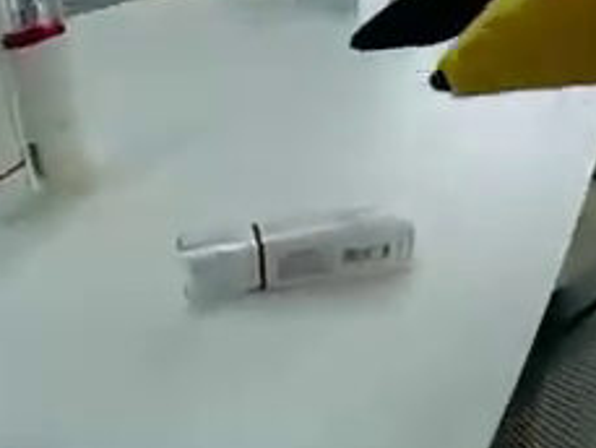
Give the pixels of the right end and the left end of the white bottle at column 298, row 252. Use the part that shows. column 413, row 233 and column 183, row 276
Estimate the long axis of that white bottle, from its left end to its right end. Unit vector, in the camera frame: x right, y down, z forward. (0.97, -0.17, 0.19)
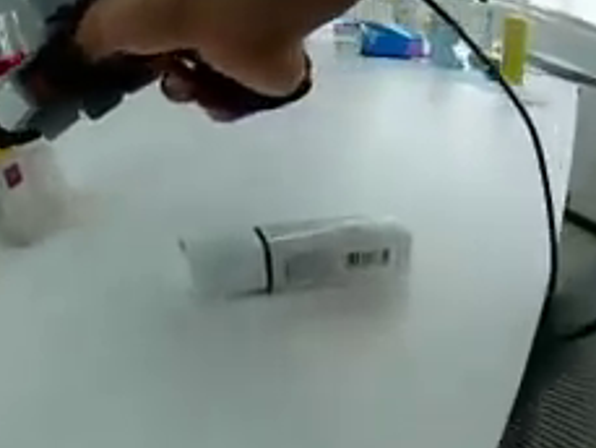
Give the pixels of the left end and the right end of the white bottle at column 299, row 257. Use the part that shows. column 186, row 275 and column 411, row 246
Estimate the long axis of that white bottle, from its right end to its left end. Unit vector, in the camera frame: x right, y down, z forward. (-0.96, 0.15, -0.26)
